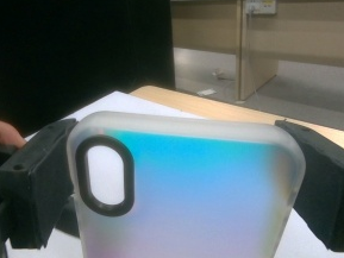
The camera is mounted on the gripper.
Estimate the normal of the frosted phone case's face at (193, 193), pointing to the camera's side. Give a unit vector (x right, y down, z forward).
x=-0.01, y=0.41, z=-0.91
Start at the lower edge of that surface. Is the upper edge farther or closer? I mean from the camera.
closer
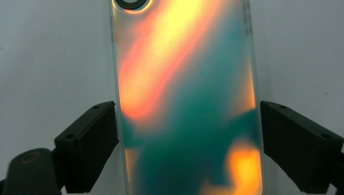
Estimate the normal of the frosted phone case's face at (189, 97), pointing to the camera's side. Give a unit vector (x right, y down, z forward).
x=-0.01, y=-0.03, z=-1.00
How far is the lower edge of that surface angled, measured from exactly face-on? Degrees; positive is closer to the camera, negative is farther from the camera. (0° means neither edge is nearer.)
2
